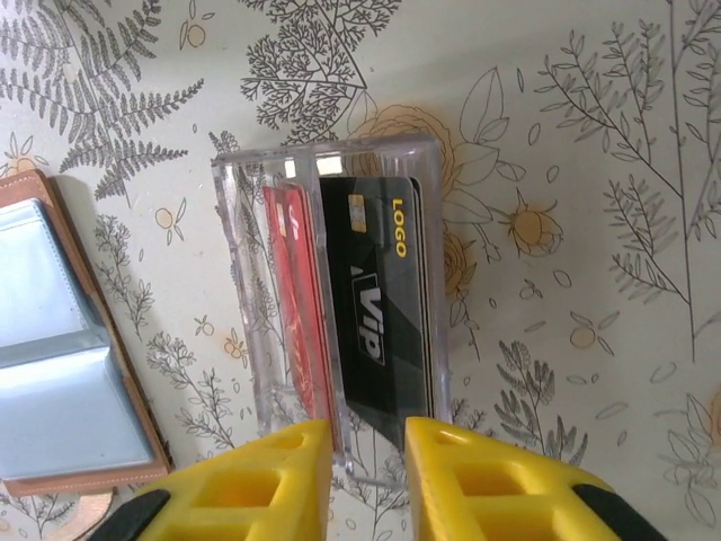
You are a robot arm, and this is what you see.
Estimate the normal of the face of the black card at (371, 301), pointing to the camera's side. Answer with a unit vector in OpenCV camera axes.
x=-0.76, y=0.25, z=-0.60
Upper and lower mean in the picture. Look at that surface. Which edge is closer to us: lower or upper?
Upper
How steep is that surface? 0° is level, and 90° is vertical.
40°
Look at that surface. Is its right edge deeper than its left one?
Nope
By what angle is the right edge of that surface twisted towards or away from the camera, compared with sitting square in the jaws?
50° towards
